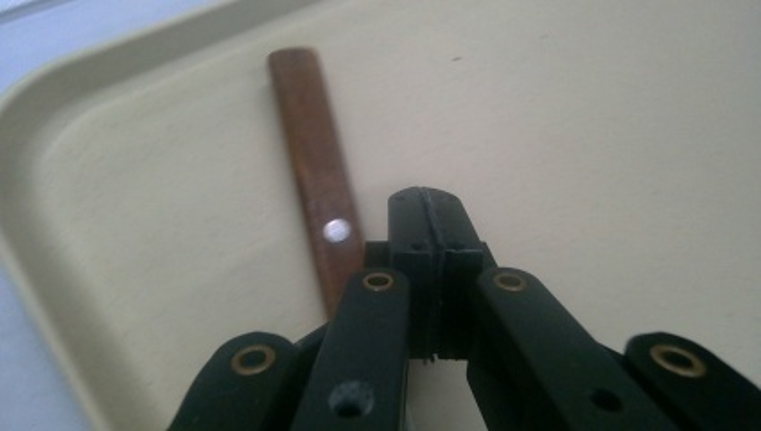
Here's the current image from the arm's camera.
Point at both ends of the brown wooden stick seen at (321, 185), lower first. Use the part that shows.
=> (350, 313) and (291, 47)
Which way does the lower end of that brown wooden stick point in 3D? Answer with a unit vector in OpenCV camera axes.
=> [0.24, 0.93, -0.26]
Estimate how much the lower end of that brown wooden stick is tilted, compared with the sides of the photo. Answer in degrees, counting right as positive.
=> 13
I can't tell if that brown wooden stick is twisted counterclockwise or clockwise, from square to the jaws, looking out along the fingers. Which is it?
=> counterclockwise
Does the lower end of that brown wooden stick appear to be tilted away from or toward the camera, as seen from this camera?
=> toward the camera
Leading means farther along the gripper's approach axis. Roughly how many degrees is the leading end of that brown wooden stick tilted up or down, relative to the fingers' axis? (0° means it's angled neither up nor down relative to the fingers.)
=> up by 57°
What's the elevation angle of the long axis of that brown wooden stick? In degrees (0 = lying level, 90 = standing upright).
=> 3°
